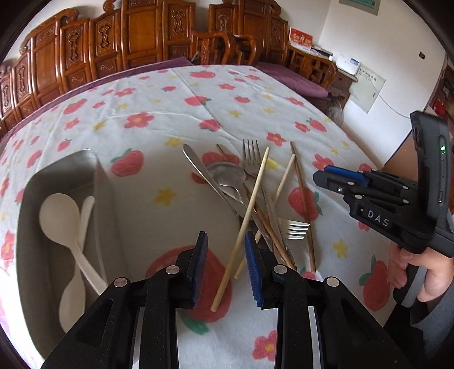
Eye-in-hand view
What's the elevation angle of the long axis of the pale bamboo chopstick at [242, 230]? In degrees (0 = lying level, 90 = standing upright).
9 deg
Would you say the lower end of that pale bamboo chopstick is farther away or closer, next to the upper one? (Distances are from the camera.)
closer
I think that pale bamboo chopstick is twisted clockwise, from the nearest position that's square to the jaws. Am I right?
yes
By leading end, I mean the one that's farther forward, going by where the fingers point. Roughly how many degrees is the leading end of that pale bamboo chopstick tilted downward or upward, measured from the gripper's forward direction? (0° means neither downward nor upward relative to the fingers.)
48 deg upward
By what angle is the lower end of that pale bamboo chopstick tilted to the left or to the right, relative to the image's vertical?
19 deg to the left
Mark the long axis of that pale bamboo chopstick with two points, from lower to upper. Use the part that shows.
[212, 311] and [268, 147]
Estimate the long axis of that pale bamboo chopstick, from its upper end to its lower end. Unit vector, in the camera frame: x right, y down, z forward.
(-0.34, 0.81, -0.47)
